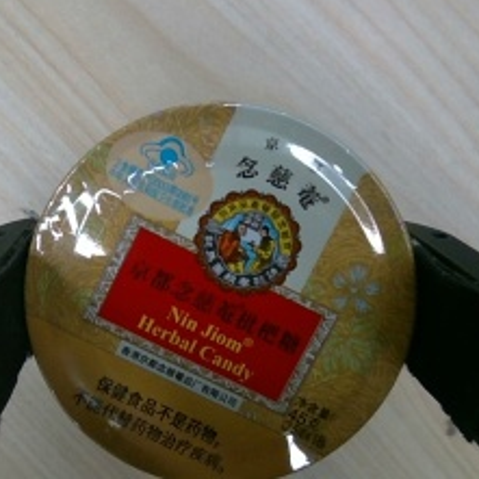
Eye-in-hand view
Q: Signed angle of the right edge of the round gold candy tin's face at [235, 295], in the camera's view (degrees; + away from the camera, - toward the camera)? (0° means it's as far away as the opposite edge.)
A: 5
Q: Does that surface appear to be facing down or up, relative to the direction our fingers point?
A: up
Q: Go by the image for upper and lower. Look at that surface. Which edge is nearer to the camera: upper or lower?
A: the upper edge
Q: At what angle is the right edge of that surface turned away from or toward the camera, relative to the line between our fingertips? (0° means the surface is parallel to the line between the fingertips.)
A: toward the camera by 3°
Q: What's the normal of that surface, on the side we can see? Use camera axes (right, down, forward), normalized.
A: (0.10, 0.13, -0.99)
